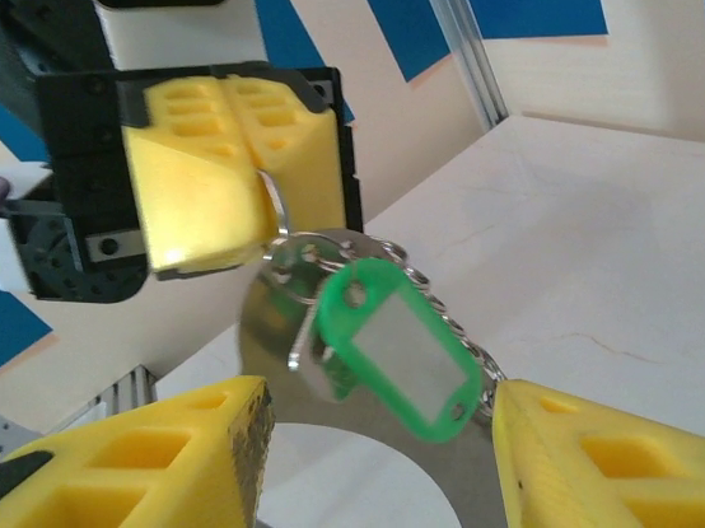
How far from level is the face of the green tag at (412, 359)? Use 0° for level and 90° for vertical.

65 degrees

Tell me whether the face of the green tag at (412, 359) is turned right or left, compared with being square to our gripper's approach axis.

right

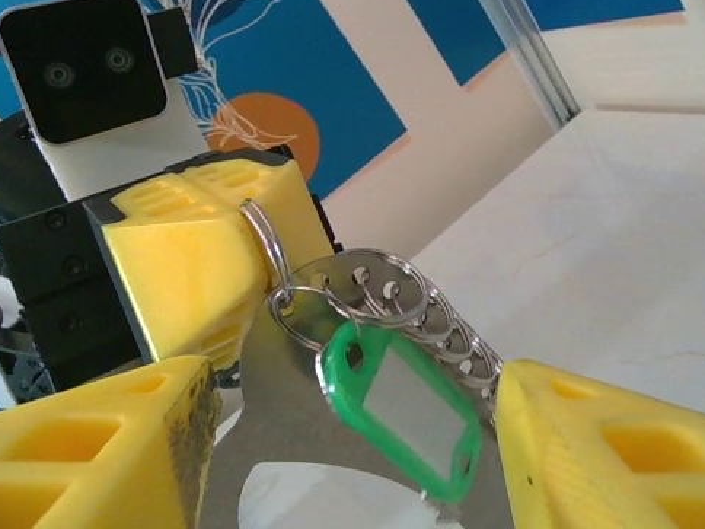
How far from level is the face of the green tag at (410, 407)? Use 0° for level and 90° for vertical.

68 degrees

